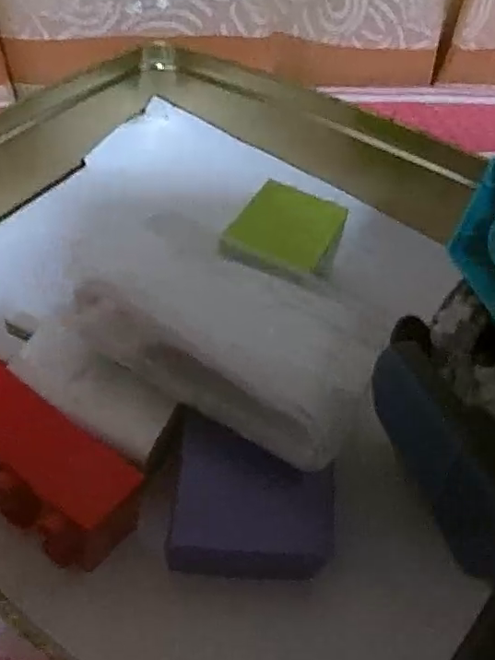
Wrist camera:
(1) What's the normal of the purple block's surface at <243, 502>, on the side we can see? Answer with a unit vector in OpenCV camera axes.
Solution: (0.11, -0.60, -0.80)
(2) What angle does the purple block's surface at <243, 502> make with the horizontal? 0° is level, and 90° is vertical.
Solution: 1 degree
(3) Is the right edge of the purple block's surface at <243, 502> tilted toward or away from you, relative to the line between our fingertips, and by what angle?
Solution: 2 degrees toward me
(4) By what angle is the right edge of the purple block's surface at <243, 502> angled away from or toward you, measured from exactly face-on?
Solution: 8 degrees away from me
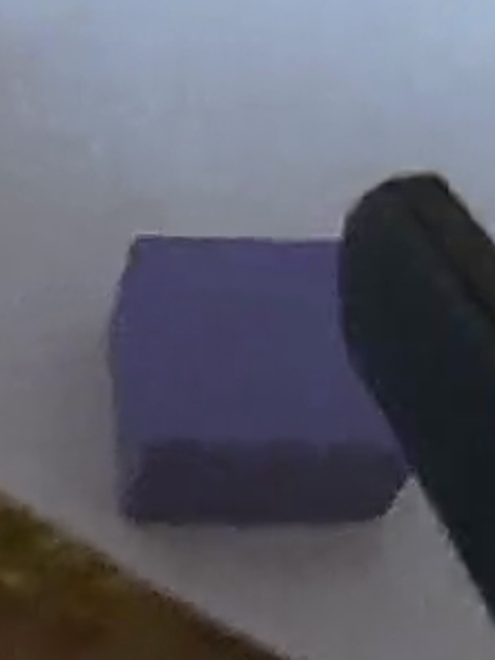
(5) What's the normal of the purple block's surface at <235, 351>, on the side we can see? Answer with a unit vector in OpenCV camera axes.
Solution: (0.23, -0.60, -0.77)
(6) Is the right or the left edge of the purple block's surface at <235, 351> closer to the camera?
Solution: the left edge
